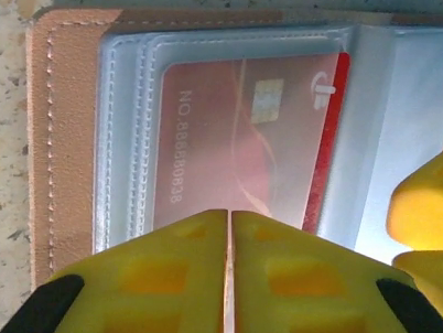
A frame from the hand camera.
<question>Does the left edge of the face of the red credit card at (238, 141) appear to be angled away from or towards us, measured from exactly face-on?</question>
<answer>towards</answer>
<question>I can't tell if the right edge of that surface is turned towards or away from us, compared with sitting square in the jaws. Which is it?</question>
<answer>away</answer>
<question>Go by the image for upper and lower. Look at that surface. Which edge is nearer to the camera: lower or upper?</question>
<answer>upper</answer>
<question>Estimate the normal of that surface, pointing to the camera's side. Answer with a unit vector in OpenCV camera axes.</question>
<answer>x=0.51, y=0.44, z=-0.73</answer>
